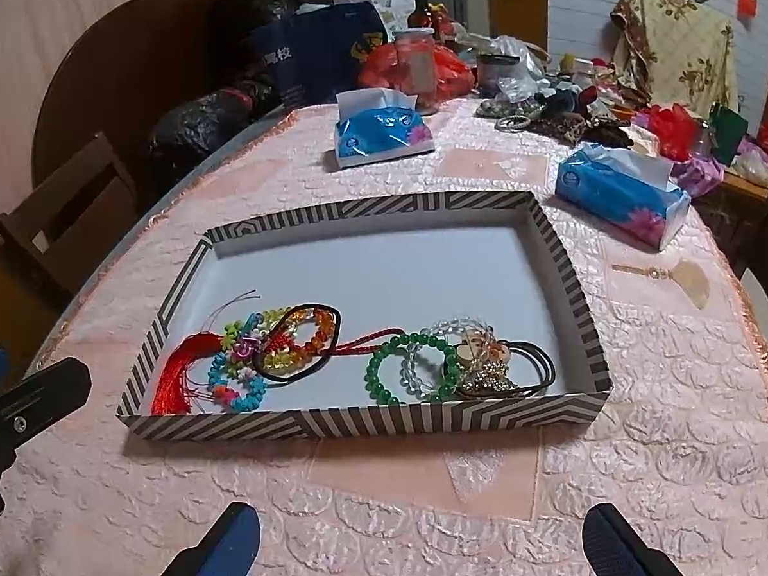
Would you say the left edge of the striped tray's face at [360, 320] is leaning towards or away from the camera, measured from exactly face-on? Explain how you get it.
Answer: Normal (right, down, forward): [-0.14, -0.75, -0.65]
Result: away
